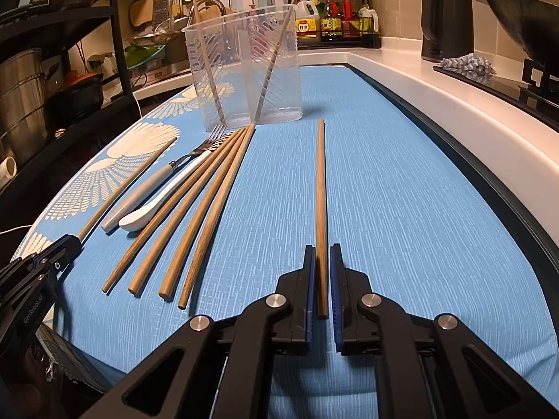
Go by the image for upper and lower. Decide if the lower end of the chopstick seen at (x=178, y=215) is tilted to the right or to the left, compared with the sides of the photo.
Left.
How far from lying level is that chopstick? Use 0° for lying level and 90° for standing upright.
1 deg.
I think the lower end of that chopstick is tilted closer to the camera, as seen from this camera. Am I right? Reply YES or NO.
YES
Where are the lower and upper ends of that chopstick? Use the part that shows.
(x=132, y=293) and (x=233, y=142)
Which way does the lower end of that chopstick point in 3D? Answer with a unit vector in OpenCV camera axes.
[-0.18, 0.63, -0.75]
